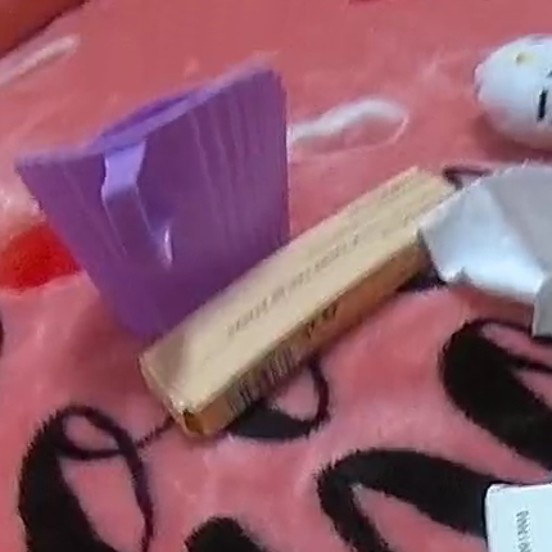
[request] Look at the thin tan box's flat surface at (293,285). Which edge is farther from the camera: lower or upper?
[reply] Upper.
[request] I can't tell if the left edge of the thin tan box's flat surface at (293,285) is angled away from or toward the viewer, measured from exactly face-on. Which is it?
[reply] Away.
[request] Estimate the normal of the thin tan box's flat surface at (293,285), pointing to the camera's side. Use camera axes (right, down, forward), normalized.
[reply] [-0.27, -0.73, -0.63]
